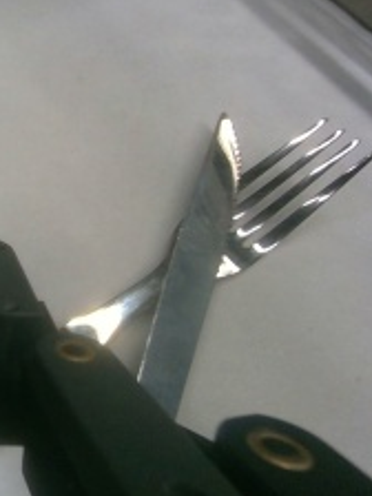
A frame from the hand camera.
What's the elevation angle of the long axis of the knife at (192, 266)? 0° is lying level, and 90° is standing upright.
5°
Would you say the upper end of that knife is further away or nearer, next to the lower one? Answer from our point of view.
further away
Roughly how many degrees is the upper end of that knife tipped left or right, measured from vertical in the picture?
right by 16°
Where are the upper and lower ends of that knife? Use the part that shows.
(234, 117) and (150, 408)
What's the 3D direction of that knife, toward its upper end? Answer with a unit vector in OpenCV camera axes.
(0.22, -0.81, 0.54)
